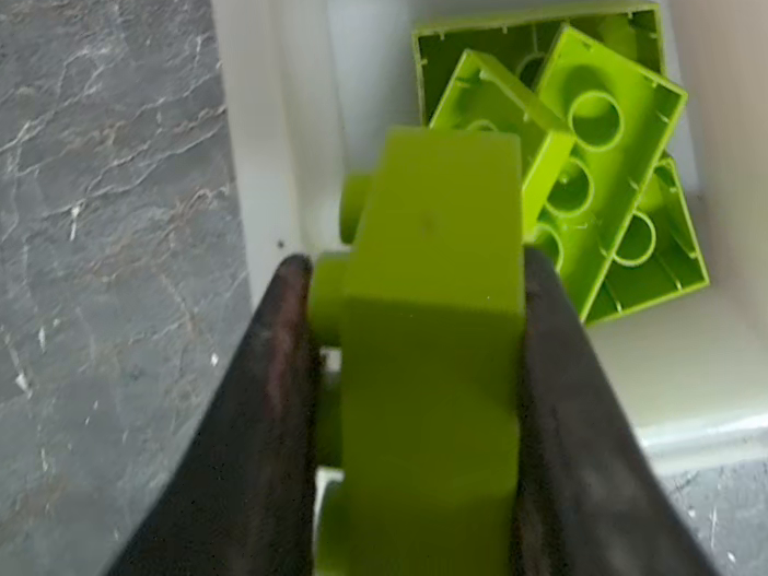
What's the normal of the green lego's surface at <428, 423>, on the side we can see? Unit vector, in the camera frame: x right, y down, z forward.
x=-0.10, y=0.50, z=-0.86
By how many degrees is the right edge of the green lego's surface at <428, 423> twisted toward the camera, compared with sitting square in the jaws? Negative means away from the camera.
3
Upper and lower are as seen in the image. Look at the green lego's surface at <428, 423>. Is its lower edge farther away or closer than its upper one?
farther away
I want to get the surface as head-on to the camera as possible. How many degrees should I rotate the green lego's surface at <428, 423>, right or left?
turn it 3° right
